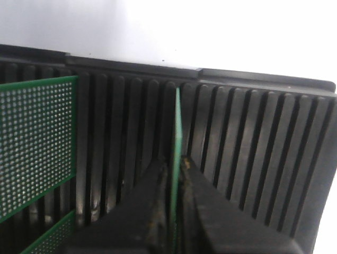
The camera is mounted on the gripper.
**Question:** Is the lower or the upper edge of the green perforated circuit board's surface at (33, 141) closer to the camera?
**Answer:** The upper edge

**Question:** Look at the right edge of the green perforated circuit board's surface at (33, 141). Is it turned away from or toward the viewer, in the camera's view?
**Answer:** Away from the viewer

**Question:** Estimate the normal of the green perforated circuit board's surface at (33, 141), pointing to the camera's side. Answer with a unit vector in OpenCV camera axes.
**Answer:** [0.93, 0.19, -0.31]

